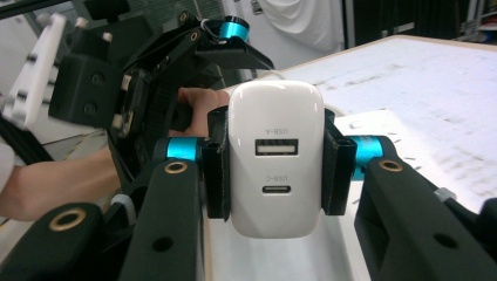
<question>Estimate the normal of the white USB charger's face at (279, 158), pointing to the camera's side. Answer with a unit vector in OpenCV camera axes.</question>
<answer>[-0.03, 0.10, -0.99]</answer>
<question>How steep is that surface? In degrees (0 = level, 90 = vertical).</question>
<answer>65°</answer>
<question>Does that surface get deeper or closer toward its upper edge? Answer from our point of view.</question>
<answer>closer</answer>
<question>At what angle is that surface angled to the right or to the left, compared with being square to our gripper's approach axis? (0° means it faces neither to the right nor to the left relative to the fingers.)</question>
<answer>left by 2°</answer>
